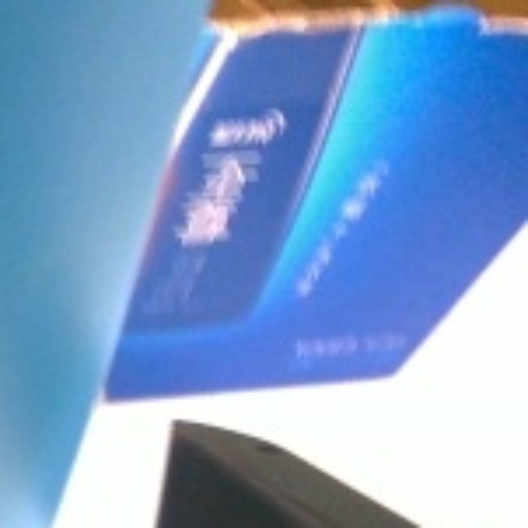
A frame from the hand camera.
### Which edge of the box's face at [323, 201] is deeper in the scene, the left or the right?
right

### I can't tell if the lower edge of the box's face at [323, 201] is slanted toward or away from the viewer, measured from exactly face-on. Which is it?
away

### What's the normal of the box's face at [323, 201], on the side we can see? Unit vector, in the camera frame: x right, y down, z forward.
[0.41, 0.66, -0.63]

